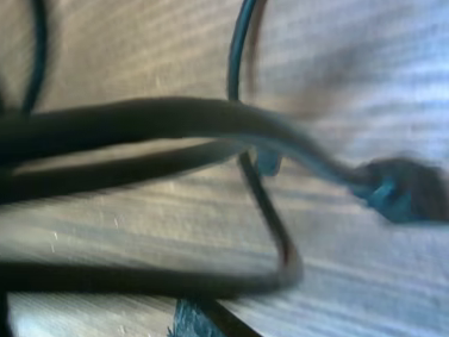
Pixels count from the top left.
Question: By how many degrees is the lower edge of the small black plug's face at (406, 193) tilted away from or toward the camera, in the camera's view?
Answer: 7° away

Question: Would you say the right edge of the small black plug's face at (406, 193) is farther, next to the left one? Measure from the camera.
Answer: Nope

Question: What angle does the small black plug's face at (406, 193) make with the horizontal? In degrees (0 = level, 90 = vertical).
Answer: 0°

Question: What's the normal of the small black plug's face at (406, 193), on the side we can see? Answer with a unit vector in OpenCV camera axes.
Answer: [-0.48, 0.07, -0.88]

